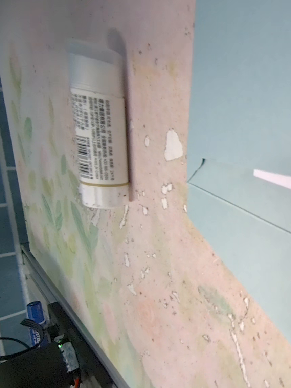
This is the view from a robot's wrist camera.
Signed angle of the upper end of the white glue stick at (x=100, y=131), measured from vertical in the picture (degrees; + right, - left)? -3
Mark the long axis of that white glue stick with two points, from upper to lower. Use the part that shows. (x=95, y=44) and (x=104, y=208)
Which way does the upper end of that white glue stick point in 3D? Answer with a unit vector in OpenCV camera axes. [0.02, -0.97, -0.25]
